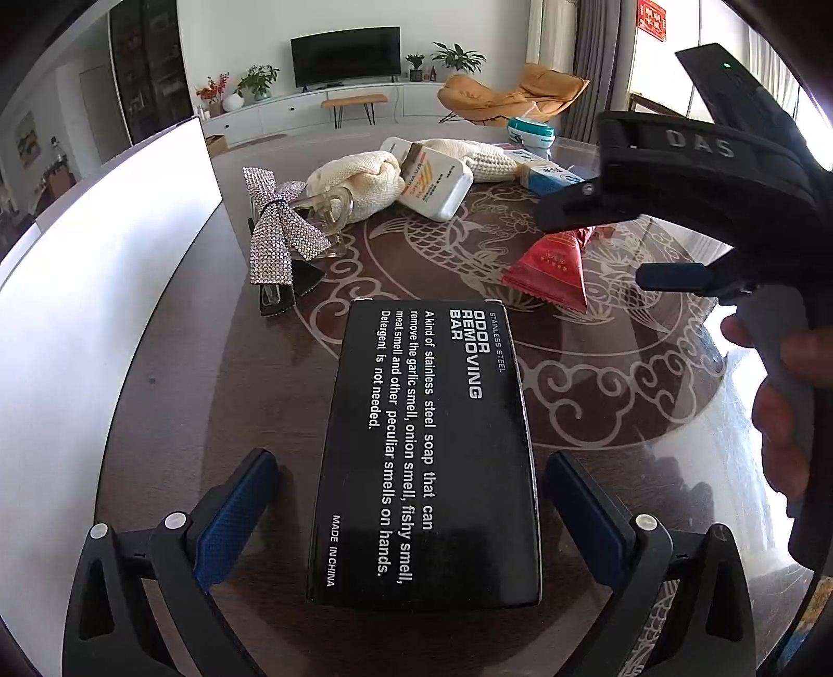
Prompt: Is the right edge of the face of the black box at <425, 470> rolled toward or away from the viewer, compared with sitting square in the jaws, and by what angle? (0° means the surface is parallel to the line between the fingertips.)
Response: Toward by 1 degree.

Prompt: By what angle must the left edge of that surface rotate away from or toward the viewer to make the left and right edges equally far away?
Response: Turn it away from the viewer by 2 degrees.

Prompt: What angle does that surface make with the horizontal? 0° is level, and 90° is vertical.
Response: 0 degrees.

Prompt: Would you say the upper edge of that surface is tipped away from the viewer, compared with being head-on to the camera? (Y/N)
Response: Y

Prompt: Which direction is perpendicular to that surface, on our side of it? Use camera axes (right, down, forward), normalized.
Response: (0.01, -0.64, -0.77)

